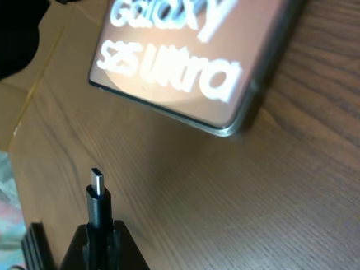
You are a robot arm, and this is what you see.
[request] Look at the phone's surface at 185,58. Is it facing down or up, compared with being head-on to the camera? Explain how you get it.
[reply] Normal (right, down, forward): [-0.59, -0.12, -0.80]
Result: Up
